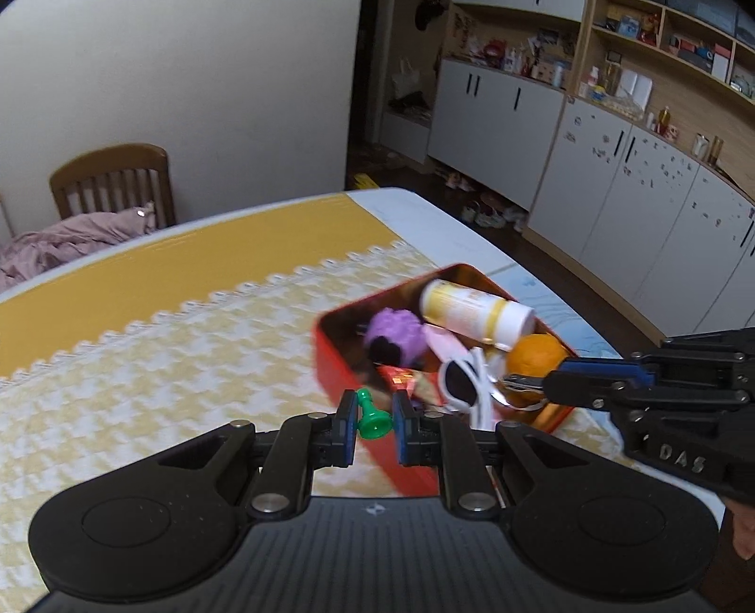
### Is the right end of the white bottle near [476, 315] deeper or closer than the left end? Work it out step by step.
Ends: right [532, 335]; left [420, 295]
Axis, left to right (right, down, forward): (0.74, 0.29, -0.61)
Result: Closer

